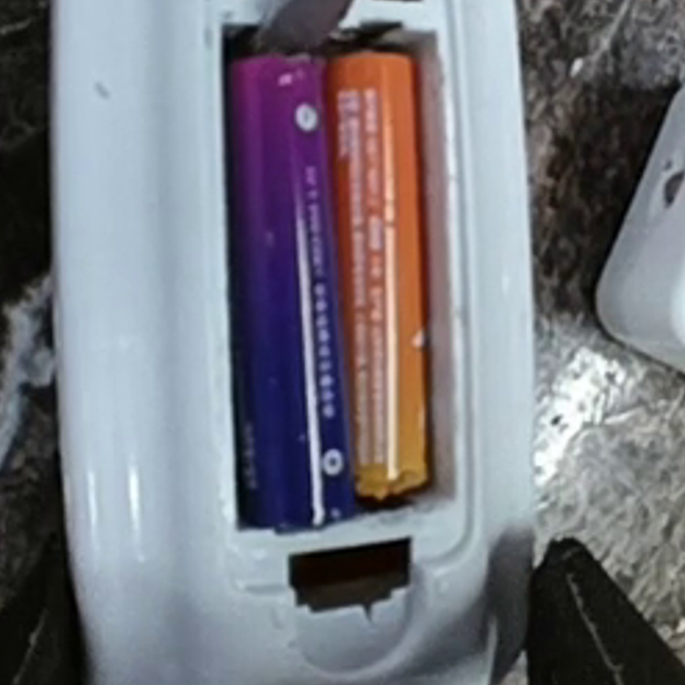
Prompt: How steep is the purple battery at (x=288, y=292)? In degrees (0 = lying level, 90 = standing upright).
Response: 0°

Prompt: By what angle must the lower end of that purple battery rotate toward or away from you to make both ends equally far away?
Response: turn it 3° toward me

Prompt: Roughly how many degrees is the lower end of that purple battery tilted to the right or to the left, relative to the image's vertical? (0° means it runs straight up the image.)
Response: 3° right

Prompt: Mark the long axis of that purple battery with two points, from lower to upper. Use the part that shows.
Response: (x=301, y=528) and (x=275, y=56)

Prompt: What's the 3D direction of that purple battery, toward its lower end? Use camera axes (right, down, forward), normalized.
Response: (0.06, 0.99, 0.11)

